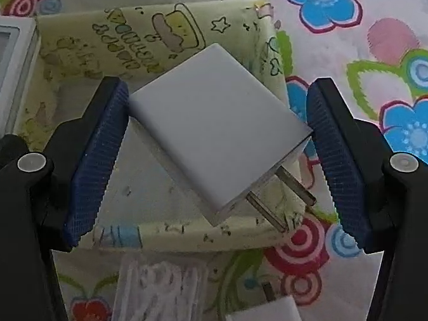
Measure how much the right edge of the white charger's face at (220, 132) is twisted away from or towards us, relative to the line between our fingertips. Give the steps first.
Normal (right, down, forward): [0.00, -0.33, -0.94]
Line between the fingertips: [1.00, 0.00, -0.01]
Result: 0°
